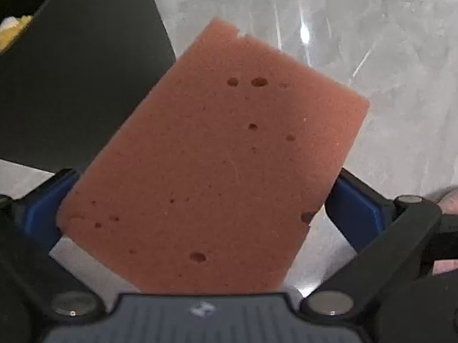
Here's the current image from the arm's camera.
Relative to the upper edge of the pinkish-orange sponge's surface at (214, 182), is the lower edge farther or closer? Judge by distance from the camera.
Closer

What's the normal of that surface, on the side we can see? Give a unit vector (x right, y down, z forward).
(0.11, -0.36, -0.93)

